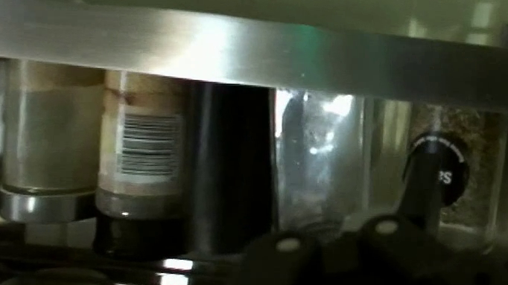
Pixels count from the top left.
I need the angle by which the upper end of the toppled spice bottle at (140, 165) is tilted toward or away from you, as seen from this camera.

11° toward me.

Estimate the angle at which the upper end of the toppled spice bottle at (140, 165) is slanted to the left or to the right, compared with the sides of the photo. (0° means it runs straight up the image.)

4° to the right.

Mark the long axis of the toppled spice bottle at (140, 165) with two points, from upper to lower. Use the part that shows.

(146, 73) and (134, 260)

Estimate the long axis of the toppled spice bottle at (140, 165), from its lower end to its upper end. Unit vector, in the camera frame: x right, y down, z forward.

(0.06, -0.99, -0.15)

